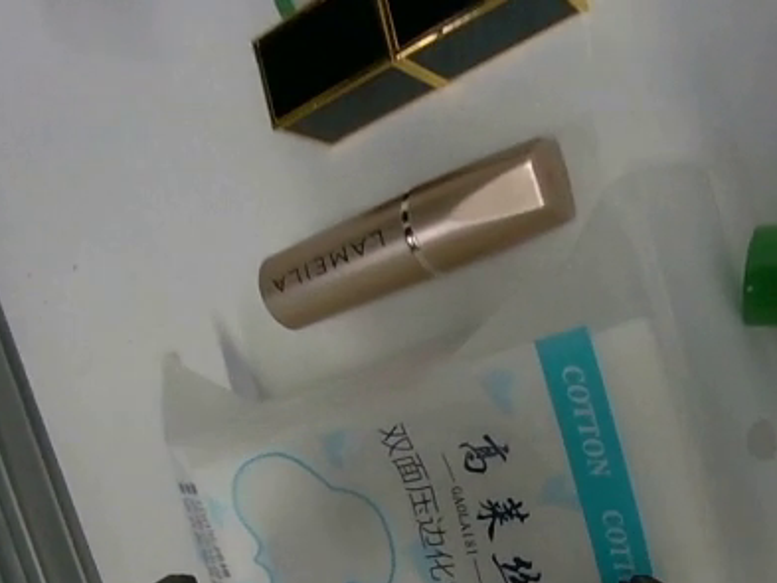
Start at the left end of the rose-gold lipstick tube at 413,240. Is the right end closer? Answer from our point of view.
yep
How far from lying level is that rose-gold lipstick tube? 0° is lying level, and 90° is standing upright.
0°
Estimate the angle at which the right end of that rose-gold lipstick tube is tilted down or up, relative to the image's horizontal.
up by 22°
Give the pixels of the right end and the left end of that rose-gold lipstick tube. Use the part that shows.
568,176 and 264,301
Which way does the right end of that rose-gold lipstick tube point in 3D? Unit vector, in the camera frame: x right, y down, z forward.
x=0.80, y=-0.30, z=-0.52
